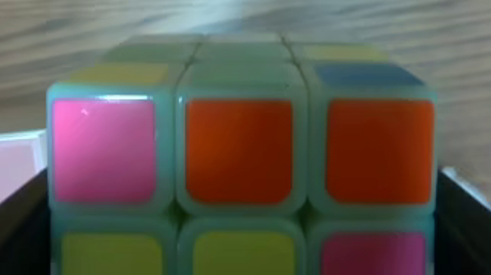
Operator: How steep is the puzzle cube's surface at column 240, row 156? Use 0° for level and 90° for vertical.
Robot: 5°.
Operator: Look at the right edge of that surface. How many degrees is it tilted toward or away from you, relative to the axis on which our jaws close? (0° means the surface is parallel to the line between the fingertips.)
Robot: 0°.
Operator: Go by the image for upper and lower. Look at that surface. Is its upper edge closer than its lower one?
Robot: Yes.
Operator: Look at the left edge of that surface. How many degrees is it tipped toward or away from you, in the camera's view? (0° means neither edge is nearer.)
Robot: 0°.
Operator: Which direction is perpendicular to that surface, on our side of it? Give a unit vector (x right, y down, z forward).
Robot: x=0.01, y=0.33, z=-0.94
